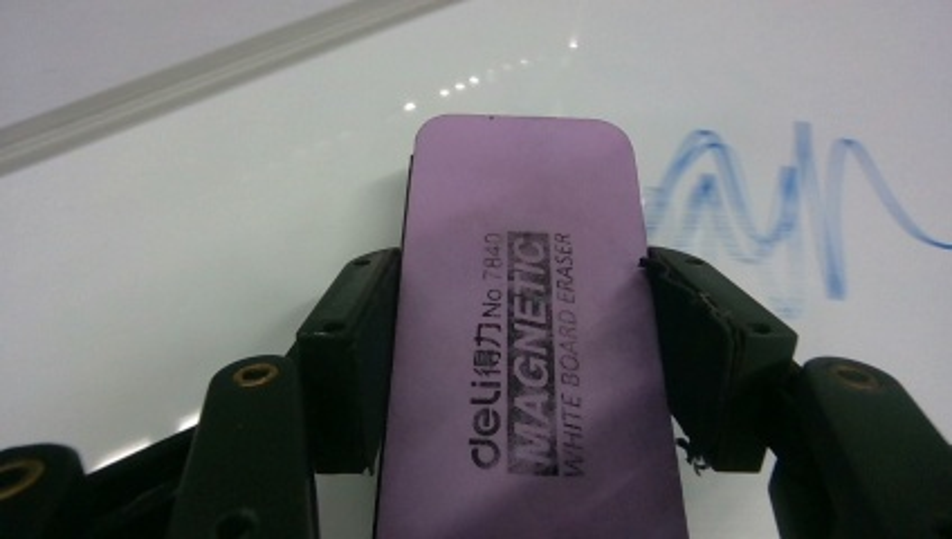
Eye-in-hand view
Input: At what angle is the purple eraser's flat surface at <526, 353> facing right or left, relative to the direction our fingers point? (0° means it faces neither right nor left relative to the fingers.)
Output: 1 deg right
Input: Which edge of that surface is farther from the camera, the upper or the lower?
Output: the upper edge
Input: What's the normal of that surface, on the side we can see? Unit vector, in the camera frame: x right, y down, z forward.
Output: [0.01, -0.43, -0.90]
